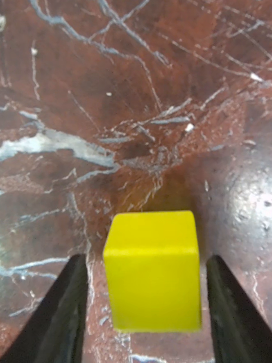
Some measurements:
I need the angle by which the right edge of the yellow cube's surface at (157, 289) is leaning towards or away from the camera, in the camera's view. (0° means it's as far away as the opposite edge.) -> Towards by 2°.
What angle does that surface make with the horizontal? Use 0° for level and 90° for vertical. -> 5°.
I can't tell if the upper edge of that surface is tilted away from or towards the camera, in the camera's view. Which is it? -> Towards.
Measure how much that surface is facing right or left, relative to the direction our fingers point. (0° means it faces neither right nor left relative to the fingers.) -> Left by 4°.
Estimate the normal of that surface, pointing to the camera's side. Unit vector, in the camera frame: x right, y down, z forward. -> x=-0.10, y=0.38, z=-0.92
